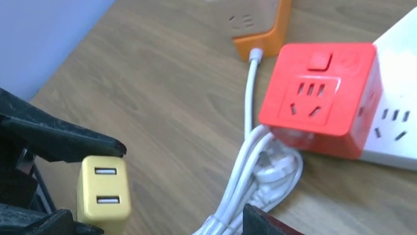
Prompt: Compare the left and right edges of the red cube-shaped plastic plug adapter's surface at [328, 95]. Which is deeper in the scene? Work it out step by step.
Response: Normal (right, down, forward): [-0.51, -0.33, -0.80]
Result: left

